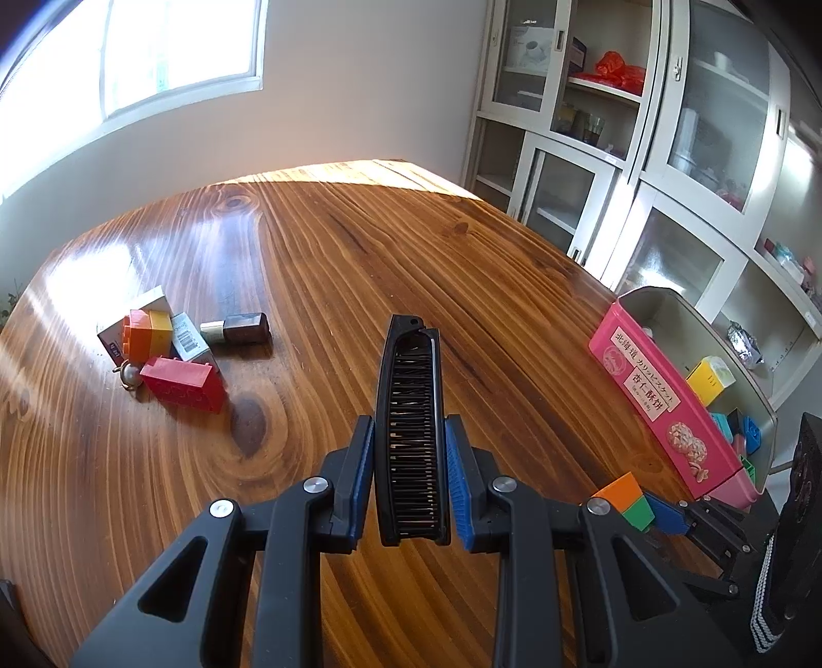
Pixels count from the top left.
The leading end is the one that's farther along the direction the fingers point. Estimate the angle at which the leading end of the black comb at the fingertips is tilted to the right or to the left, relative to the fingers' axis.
0°

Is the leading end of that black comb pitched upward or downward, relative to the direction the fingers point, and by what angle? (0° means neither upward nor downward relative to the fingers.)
36° upward

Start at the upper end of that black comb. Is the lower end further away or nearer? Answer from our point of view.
Nearer

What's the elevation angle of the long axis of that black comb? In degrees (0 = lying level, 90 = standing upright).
6°

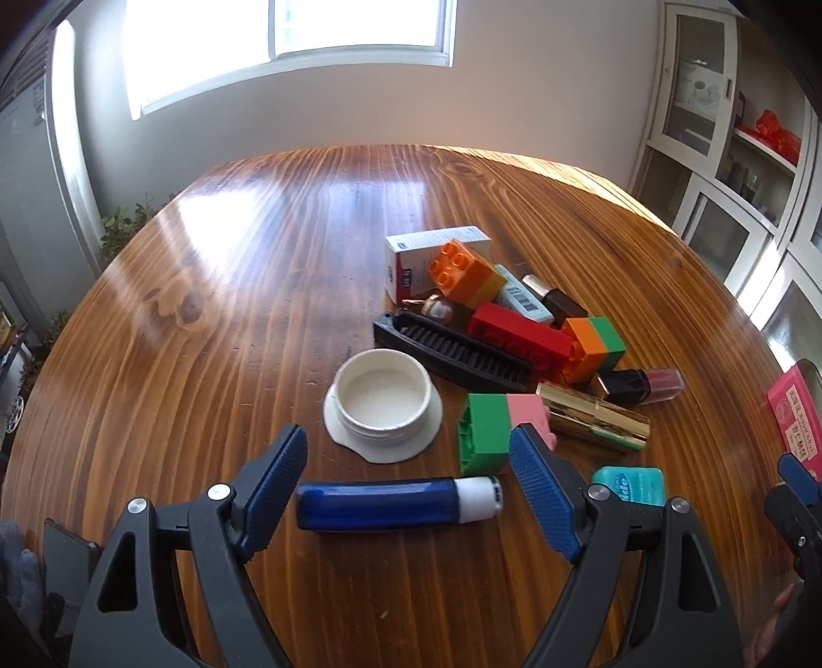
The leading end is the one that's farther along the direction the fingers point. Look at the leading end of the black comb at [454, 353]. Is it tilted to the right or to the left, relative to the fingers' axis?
To the left

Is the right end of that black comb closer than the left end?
Yes

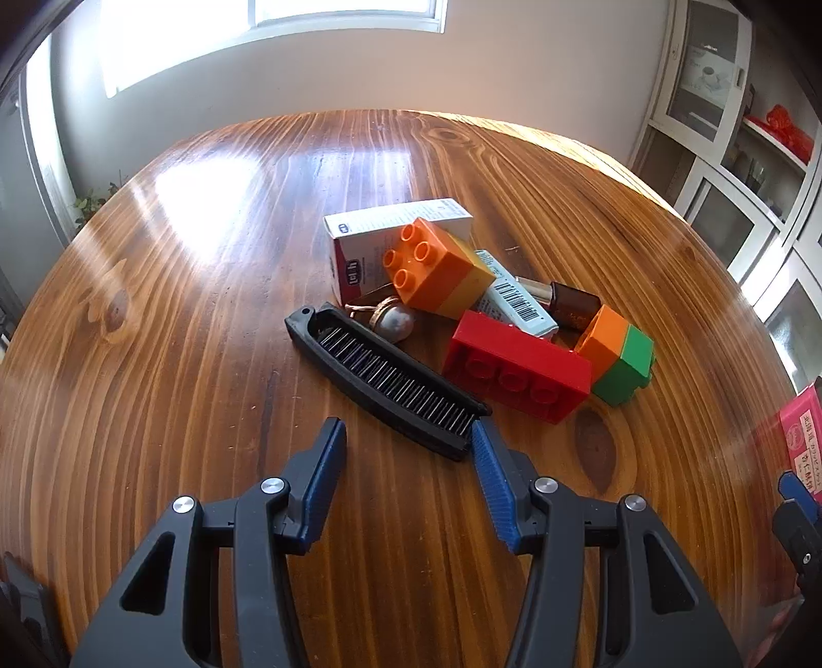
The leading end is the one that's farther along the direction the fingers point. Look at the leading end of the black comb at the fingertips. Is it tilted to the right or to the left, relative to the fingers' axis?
To the left

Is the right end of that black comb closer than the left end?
Yes

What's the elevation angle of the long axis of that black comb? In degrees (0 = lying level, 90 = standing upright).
3°

